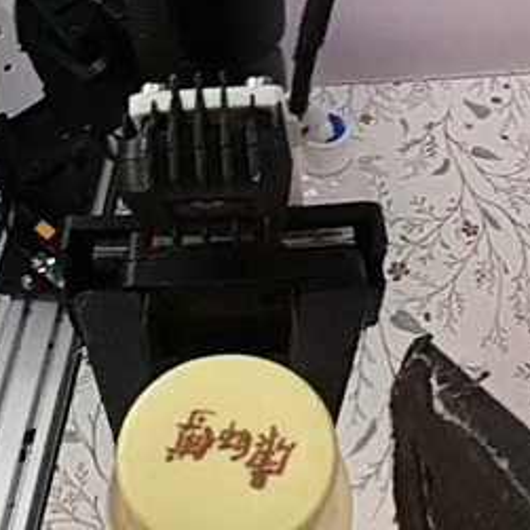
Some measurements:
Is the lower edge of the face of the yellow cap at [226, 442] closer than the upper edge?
Yes

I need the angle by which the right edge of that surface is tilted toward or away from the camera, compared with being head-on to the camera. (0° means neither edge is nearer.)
Toward by 2 degrees

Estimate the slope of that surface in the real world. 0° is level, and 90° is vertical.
8 degrees

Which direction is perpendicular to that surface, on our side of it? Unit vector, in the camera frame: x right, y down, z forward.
(0.00, -0.44, -0.90)

